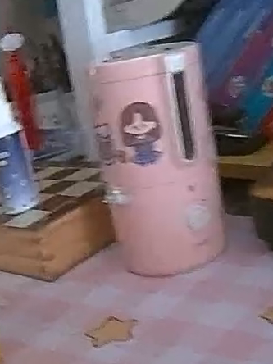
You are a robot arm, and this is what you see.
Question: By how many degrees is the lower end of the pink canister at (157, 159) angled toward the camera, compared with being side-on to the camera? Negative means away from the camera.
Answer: -15

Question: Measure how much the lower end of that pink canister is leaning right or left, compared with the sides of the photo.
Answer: 10 degrees right

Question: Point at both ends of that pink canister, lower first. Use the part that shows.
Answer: (179, 272) and (139, 47)

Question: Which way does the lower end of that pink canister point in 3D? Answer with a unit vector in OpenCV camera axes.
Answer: x=0.21, y=0.94, z=0.28

